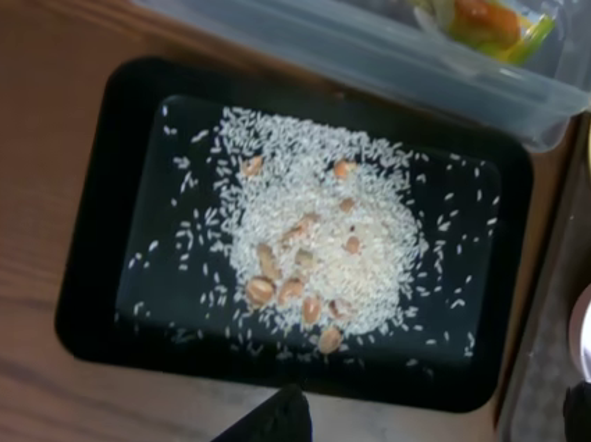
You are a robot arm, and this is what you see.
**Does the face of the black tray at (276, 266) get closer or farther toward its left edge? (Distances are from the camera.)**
farther

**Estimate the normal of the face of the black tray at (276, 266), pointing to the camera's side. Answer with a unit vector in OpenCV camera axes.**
(-0.15, -0.08, -0.99)

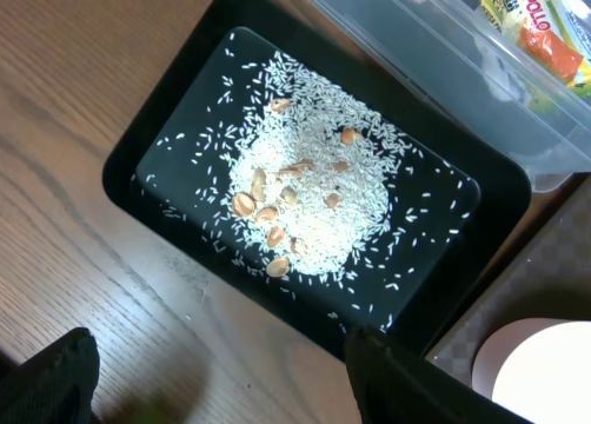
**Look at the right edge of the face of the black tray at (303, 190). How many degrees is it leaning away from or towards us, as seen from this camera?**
9° away

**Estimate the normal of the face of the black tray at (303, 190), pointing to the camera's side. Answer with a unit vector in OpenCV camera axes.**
(0.14, 0.02, -0.99)

